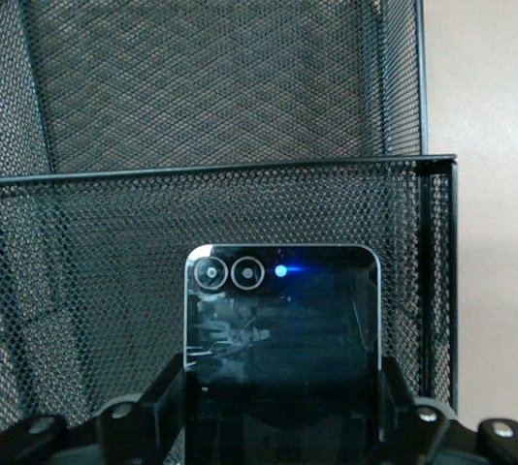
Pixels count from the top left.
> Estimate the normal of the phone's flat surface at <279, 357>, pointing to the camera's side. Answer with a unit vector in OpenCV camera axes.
[-0.16, -0.06, -0.99]
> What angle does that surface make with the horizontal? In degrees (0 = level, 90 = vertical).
13°
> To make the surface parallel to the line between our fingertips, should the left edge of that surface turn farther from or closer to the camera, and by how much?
turn it closer to the camera by 2°
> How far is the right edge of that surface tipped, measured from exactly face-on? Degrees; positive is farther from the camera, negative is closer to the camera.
-6
